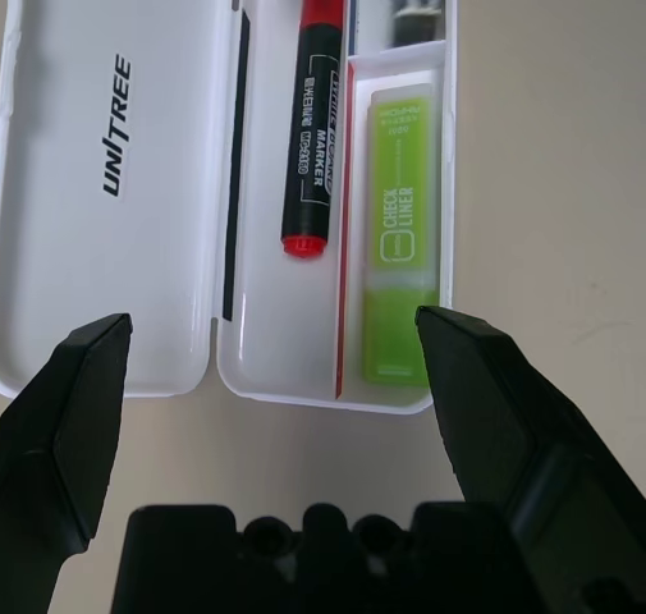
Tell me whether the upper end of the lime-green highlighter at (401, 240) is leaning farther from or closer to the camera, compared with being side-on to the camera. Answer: farther from the camera
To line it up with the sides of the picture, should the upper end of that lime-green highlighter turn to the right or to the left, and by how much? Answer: turn it 4 deg to the left
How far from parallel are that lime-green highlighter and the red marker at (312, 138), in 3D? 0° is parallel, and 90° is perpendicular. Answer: 0 deg
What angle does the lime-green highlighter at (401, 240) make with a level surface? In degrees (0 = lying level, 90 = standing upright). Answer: 1 deg
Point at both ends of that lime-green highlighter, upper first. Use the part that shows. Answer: (413, 84) and (390, 384)
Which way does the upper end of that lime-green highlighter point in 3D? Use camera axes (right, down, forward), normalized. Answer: [0.09, -0.99, 0.12]
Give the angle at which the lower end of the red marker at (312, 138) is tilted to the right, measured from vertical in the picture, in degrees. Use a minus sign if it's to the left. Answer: -5
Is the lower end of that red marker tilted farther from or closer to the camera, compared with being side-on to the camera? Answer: closer to the camera
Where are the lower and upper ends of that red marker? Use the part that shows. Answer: (301, 257) and (325, 0)
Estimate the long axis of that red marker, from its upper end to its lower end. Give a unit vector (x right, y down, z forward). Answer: [-0.09, 0.99, -0.12]
